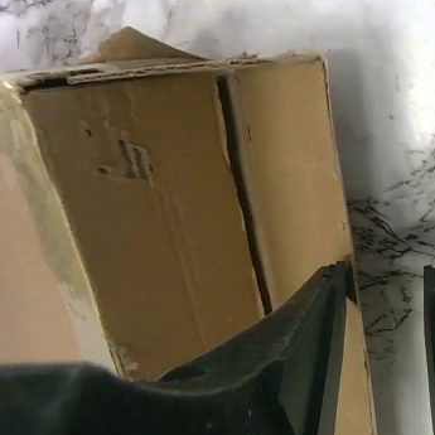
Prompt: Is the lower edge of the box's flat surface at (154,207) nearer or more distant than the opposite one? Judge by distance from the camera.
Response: More distant.

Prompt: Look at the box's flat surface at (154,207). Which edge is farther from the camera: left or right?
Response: The right edge.

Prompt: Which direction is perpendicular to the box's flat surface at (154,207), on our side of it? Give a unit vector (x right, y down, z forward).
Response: (0.51, 0.15, -0.85)

